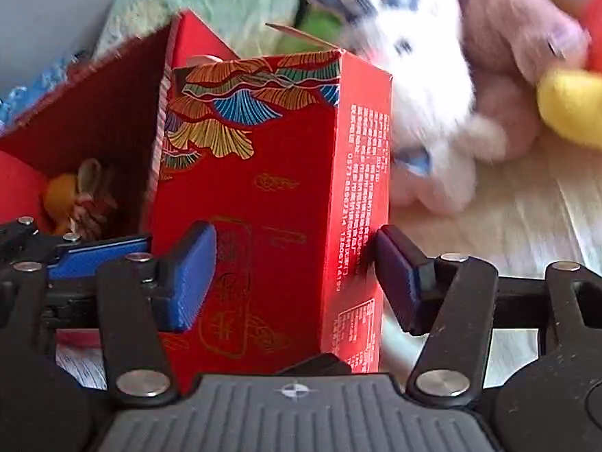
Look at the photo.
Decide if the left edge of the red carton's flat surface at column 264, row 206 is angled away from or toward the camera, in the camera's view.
Away.
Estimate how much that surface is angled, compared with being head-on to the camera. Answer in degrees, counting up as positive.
0
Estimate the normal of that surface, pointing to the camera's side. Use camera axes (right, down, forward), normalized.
[-0.51, 0.04, -0.86]
